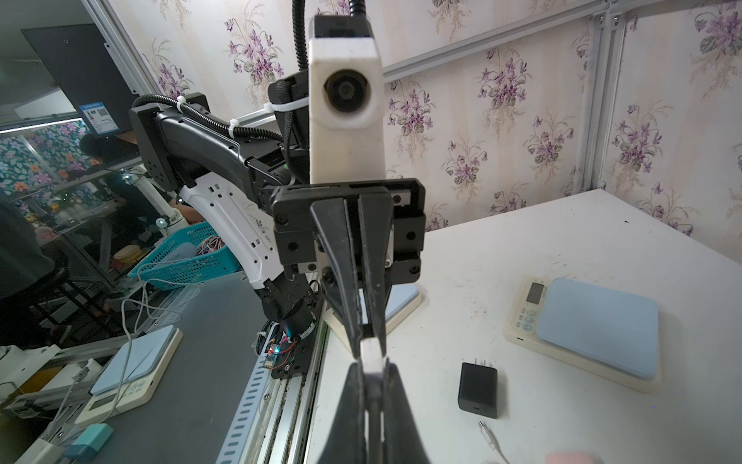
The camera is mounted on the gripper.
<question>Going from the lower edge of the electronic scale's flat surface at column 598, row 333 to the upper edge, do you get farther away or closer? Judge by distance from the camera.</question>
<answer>Farther away.</answer>
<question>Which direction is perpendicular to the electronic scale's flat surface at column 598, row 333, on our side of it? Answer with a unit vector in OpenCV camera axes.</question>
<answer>(-0.27, -0.83, -0.48)</answer>
